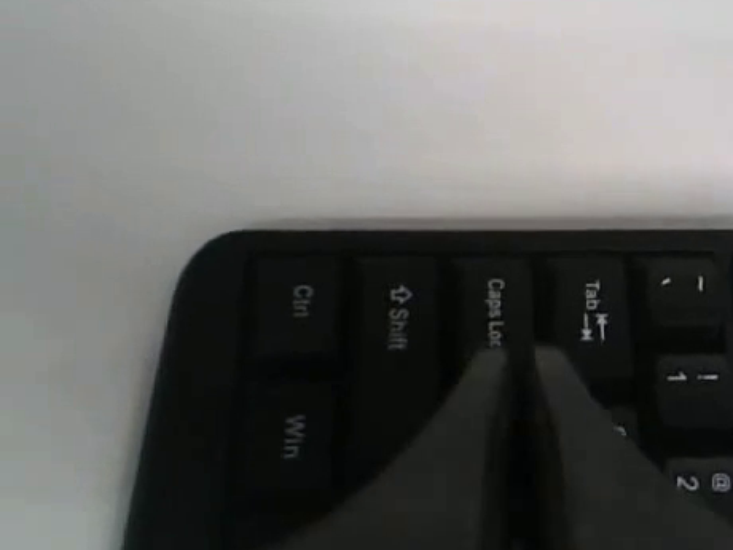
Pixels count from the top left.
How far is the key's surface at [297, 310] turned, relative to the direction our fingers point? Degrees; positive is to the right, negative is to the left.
-2
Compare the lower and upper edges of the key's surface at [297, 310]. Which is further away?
Upper.
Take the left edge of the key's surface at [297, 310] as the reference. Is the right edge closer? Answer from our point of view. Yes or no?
Yes.
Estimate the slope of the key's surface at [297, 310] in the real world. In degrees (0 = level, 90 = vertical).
8 degrees.
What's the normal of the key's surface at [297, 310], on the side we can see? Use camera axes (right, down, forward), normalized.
(-0.17, -0.32, -0.93)
